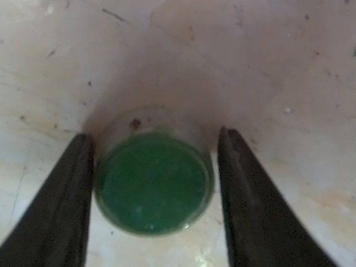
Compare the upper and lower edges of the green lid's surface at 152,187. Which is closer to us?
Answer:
Upper
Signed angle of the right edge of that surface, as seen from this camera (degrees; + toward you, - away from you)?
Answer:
-2
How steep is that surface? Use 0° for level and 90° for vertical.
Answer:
5°
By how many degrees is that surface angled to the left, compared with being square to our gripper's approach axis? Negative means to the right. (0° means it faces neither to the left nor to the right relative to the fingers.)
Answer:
-2
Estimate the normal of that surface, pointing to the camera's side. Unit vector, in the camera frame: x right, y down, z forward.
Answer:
[0.09, 0.59, -0.80]
